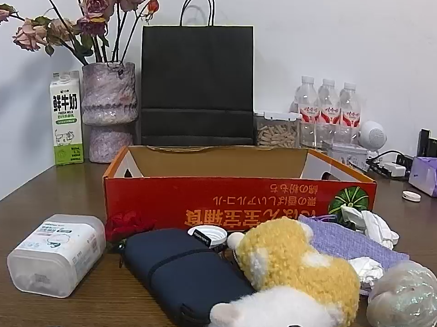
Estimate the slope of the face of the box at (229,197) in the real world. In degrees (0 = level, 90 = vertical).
88 deg.
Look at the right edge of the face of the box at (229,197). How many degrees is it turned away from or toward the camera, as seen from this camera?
11 deg away from the camera.
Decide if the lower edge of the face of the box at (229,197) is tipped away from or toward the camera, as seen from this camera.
Away from the camera.
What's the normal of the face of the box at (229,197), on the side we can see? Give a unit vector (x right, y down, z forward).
(0.15, 0.24, -0.96)
